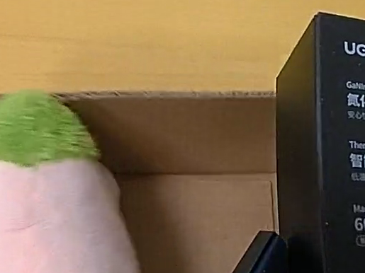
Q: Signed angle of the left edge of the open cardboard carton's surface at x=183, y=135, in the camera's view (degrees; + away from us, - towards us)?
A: 1
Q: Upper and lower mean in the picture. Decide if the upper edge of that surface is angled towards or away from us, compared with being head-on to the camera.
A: Towards
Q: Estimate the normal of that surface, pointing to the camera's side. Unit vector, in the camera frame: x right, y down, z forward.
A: x=-0.01, y=0.83, z=-0.56
